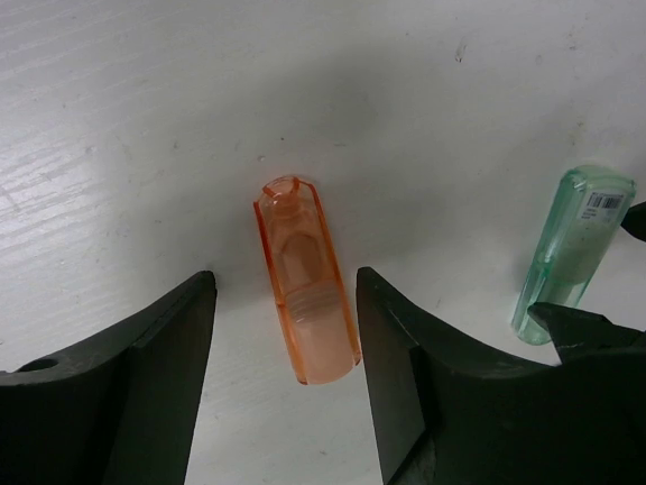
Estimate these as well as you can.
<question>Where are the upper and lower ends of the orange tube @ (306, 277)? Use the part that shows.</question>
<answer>(282, 177) and (331, 381)</answer>
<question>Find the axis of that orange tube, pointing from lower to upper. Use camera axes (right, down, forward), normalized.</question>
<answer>x=-0.18, y=-0.86, z=-0.48</answer>
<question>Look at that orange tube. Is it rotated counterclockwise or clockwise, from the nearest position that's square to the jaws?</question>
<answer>counterclockwise</answer>
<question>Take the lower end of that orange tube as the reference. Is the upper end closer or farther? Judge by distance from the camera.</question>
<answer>closer</answer>
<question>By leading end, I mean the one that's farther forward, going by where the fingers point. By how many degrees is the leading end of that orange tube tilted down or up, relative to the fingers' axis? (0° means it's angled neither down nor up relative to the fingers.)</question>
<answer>66 degrees up</answer>
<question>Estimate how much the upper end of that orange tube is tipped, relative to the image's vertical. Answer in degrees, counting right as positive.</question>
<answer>-14</answer>
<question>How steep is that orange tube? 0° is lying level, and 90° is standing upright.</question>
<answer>4 degrees</answer>
